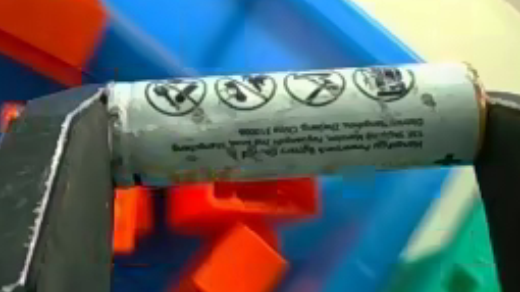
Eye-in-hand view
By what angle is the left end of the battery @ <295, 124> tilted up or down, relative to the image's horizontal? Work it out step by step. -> Ends: left <108, 136>; right <487, 111>
Result: 4 deg down
